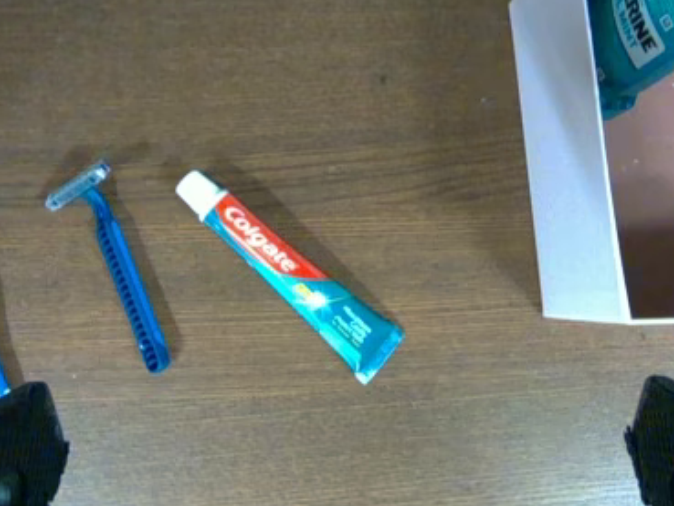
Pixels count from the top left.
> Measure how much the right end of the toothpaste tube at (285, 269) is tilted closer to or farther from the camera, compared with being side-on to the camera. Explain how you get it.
Ends: right (387, 359); left (183, 177)
Axis, left to right (right, down, forward): (0.74, 0.67, 0.06)
Result: farther from the camera by 1 deg
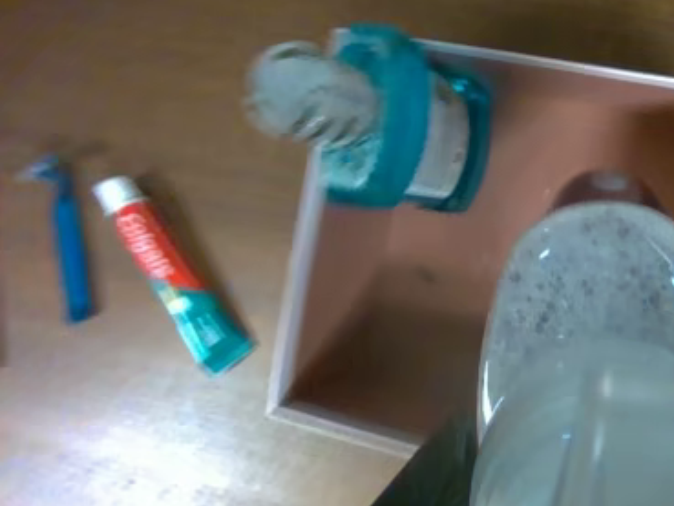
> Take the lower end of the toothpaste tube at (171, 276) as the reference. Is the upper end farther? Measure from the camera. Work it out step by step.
Ends: upper (108, 178); lower (228, 367)
Axis, lower to upper (right, down, forward): (-0.51, -0.84, 0.17)
Result: yep
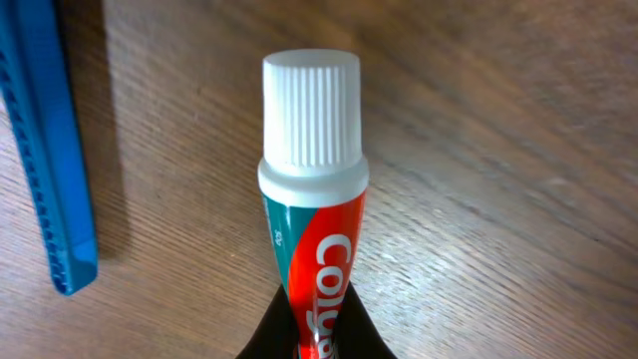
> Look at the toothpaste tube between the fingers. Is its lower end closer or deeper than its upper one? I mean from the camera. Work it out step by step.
Ends: lower (319, 358); upper (307, 49)
Axis, upper to lower (right, down, forward): (0.02, 0.88, 0.47)
Result: deeper
